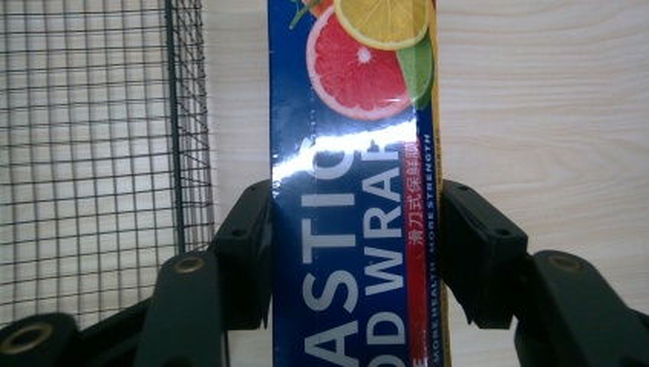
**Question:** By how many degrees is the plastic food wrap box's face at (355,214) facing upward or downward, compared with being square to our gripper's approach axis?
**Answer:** 23 degrees upward.

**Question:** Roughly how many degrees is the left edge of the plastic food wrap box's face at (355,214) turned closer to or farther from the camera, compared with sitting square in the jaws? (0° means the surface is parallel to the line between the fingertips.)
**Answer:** 3 degrees farther from the camera.

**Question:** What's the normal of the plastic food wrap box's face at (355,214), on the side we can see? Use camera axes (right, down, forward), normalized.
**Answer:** [-0.06, -0.10, -0.99]

